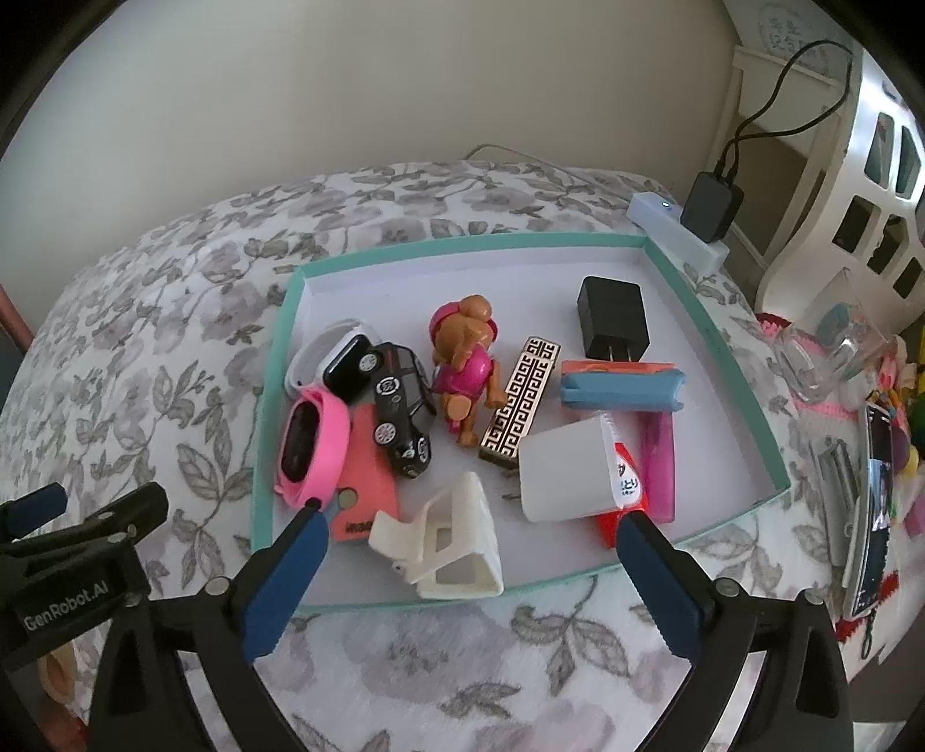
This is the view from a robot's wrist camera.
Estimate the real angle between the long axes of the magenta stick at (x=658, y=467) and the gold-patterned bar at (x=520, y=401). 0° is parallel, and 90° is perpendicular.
13 deg
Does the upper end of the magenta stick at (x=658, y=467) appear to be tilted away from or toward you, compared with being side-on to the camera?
away
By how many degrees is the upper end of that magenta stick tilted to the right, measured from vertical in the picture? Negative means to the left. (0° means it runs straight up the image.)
-2
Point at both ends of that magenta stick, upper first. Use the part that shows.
(x=654, y=411) and (x=658, y=523)
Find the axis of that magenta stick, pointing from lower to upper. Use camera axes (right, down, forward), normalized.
[0.21, -0.79, 0.58]
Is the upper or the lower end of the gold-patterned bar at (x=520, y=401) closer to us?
lower
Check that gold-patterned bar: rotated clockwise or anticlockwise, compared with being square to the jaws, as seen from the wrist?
clockwise
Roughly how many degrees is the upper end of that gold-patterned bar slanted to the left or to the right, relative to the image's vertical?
right by 23 deg
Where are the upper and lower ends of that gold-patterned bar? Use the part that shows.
(x=546, y=339) and (x=493, y=463)
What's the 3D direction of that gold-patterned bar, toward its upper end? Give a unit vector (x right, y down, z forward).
[0.42, -0.76, 0.50]
